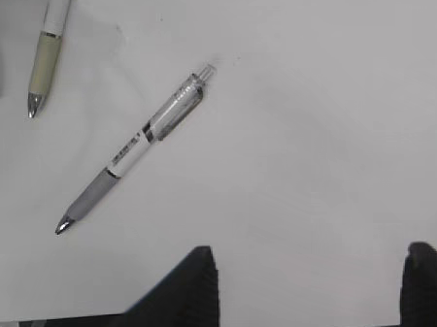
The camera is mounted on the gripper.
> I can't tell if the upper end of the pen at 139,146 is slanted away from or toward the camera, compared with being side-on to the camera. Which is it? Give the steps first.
Ends: upper 215,69; lower 55,232
Axis, lower to upper (right, down, forward): [0.68, -0.72, -0.15]
Result: toward the camera
